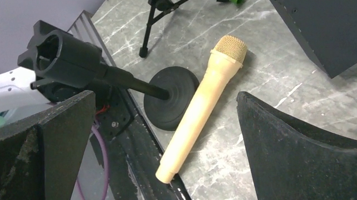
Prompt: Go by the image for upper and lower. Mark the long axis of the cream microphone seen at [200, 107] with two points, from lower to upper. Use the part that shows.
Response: [161, 181] and [237, 38]

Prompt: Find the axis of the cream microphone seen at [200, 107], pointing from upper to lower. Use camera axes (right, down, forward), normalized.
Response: [-0.45, 0.87, 0.21]

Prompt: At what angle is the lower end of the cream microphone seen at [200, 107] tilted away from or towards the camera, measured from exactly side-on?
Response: 13 degrees away from the camera

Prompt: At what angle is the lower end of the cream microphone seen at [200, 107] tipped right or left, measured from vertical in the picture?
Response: 28 degrees left

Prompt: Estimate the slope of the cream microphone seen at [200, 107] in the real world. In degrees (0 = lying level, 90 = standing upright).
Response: 6 degrees

